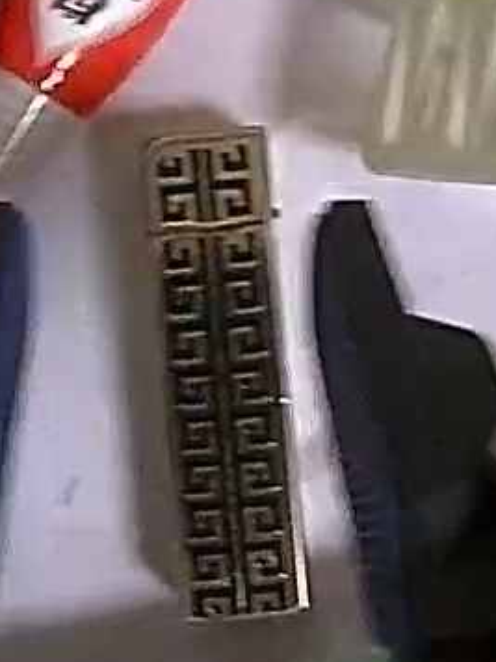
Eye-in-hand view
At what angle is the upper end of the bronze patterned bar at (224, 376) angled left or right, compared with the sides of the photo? Left by 5°.
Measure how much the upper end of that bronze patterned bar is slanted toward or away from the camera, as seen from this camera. Toward by 3°.
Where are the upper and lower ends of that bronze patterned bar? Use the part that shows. (201, 129) and (245, 621)
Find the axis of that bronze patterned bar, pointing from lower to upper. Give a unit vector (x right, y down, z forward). x=-0.10, y=-1.00, z=-0.01
